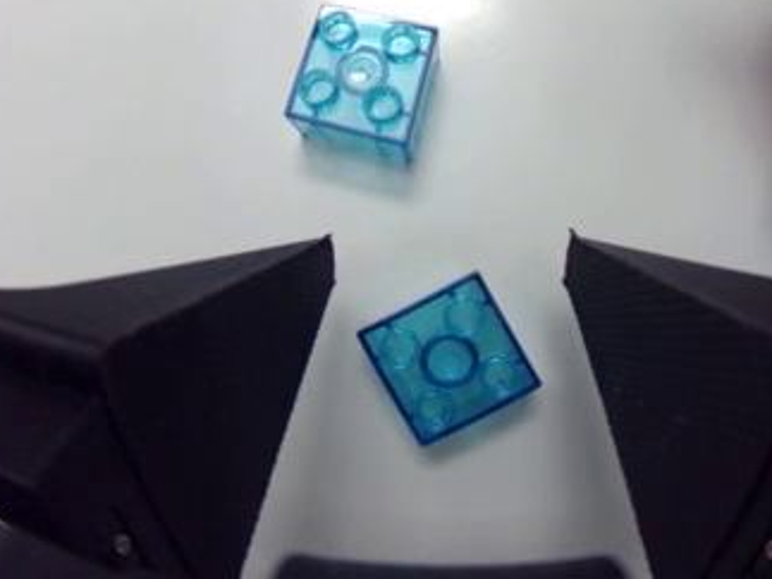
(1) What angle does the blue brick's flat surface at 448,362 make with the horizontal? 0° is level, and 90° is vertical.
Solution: 0°
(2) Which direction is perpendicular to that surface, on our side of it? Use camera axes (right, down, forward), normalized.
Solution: [-0.10, 0.04, -0.99]
